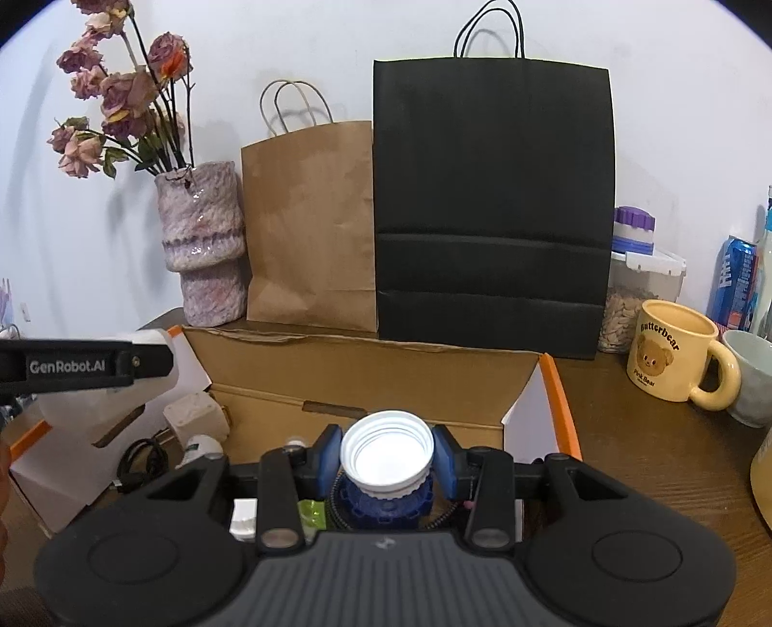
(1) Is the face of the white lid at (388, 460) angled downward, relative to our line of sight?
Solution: No.
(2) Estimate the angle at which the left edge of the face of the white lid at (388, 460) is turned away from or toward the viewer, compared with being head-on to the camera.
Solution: Away from the viewer by 4°.
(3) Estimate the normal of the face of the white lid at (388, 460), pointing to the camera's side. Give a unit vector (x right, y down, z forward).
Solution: x=-0.07, y=-0.84, z=-0.54
